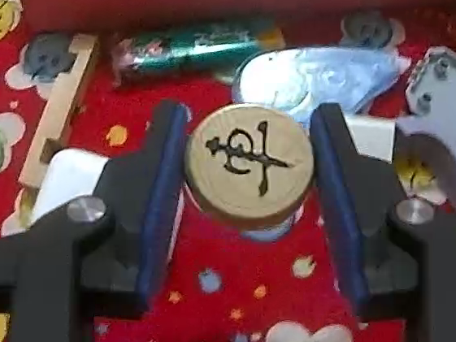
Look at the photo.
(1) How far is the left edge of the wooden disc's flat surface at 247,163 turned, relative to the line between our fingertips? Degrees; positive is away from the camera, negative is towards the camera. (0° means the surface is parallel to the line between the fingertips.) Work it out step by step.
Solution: Normal (right, down, forward): x=-0.03, y=-0.19, z=-0.98
Line between the fingertips: x=1.00, y=0.01, z=-0.01
Result: 1
